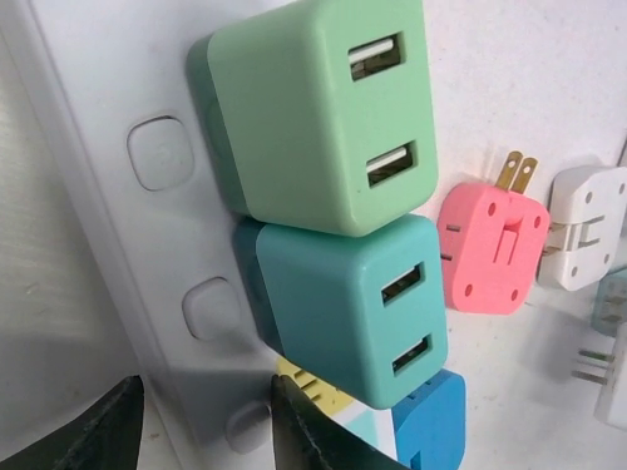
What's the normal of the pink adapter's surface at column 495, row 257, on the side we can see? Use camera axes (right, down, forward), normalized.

x=0.64, y=0.16, z=-0.75

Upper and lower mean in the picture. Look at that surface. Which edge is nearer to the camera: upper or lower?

upper

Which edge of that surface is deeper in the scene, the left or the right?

right

